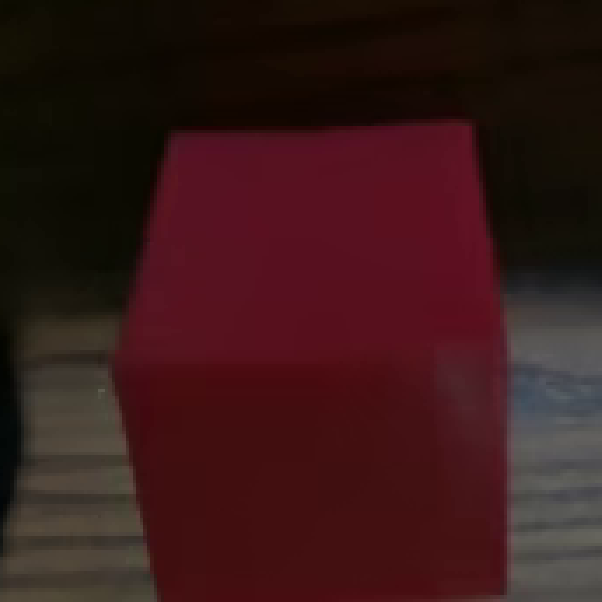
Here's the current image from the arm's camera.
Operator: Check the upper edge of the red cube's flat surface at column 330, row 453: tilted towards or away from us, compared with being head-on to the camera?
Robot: towards
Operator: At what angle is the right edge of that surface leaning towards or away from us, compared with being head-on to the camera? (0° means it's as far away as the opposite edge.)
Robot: towards by 1 deg
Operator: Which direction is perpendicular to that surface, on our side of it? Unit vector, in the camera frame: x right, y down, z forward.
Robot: [-0.04, 0.61, -0.79]
